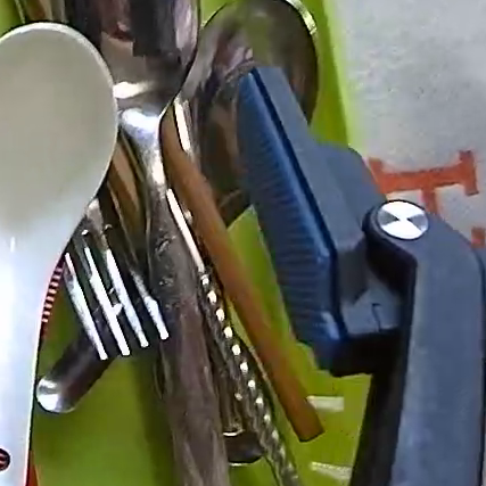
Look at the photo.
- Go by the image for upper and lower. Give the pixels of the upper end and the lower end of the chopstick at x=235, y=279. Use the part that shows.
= x=156, y=115 and x=313, y=439
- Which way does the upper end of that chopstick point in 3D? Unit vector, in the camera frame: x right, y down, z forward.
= x=-0.44, y=-0.90, z=-0.02
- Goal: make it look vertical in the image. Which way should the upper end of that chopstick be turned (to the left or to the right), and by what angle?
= turn it to the right by 26 degrees
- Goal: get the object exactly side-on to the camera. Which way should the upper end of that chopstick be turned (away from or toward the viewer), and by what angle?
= turn it away from the viewer by 4 degrees
